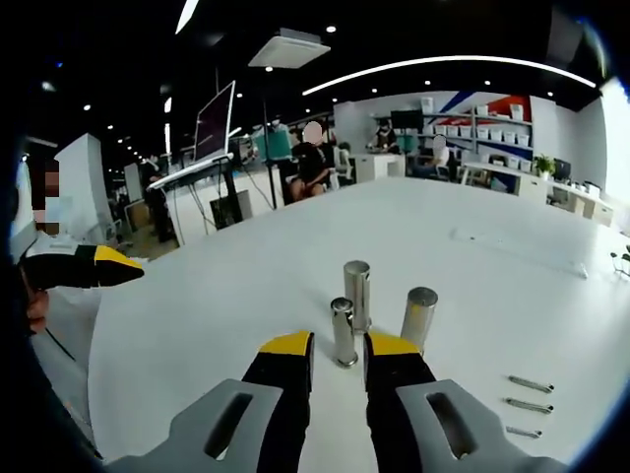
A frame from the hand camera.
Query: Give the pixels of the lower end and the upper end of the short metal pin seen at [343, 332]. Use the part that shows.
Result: [346, 367] and [340, 297]
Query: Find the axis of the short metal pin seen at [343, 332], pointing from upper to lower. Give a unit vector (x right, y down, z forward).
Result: (0.13, 0.92, 0.38)
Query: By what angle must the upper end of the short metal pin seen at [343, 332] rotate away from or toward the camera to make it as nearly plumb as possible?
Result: 0 degrees
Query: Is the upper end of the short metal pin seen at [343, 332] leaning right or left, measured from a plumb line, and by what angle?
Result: 1 degree left
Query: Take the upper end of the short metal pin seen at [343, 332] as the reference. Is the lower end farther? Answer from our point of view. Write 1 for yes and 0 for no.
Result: 1
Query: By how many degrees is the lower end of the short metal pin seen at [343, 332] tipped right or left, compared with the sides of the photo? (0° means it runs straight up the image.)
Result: 5 degrees right
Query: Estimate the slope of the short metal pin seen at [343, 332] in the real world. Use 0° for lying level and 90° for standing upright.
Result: 89 degrees
